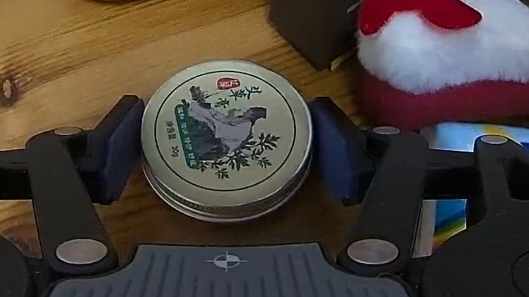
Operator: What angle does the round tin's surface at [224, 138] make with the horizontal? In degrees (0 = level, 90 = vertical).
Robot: 4°
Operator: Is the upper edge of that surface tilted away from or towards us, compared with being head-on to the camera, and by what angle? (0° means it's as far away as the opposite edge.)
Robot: 24° away from us
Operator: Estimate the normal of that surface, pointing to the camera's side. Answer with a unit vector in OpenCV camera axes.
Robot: (0.03, -0.39, -0.92)
